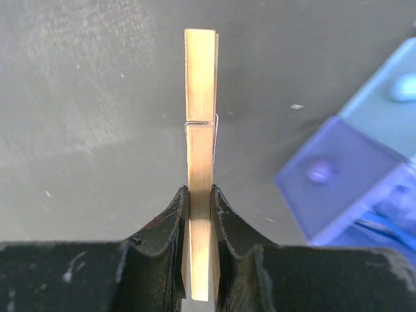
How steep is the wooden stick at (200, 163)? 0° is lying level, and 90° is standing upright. 1 degree
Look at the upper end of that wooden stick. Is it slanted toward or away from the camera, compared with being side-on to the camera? toward
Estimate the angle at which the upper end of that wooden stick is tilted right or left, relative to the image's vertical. 1 degree right
